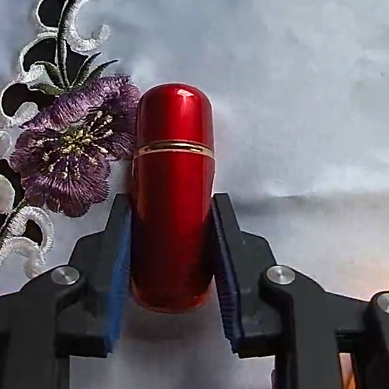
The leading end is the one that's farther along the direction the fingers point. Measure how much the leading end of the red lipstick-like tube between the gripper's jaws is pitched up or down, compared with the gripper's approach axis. up by 53°
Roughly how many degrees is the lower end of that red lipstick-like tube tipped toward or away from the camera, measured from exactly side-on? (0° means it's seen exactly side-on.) toward the camera by 9°
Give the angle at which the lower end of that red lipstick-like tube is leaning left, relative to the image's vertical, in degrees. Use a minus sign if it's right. 1
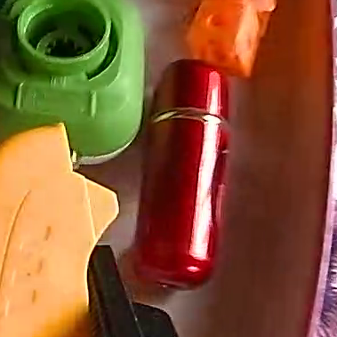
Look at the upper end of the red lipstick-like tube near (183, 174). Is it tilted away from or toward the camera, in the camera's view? away from the camera
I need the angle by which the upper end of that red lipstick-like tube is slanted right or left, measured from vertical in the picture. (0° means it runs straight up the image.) right by 5°
